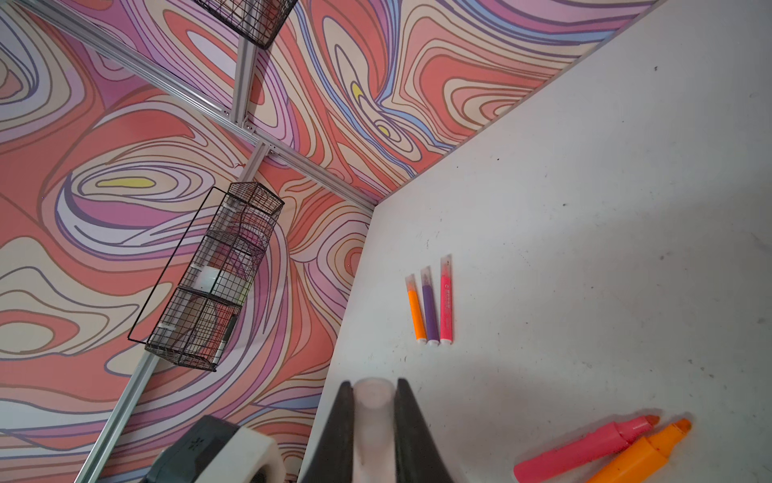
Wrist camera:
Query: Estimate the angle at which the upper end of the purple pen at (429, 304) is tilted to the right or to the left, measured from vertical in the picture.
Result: Left by 7 degrees.
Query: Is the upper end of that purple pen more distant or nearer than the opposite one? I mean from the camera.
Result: More distant.
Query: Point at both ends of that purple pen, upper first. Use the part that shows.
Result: (424, 266) and (434, 345)
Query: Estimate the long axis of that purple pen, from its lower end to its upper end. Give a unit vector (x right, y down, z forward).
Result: x=0.00, y=-0.68, z=0.73
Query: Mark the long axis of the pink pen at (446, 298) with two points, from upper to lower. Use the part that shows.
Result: (445, 254) and (446, 345)
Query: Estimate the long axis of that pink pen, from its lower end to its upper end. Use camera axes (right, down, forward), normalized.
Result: x=0.13, y=-0.78, z=0.62
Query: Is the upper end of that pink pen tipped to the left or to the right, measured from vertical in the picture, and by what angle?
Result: 0 degrees.
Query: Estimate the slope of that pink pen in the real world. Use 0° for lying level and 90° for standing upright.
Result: 2 degrees.
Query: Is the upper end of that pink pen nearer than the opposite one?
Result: No.
